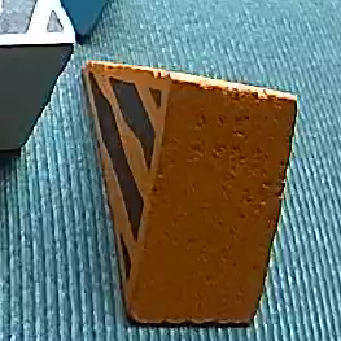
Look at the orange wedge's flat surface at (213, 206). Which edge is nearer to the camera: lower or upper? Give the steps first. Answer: Normal (right, down, forward): x=0.49, y=0.17, z=-0.86
Result: upper
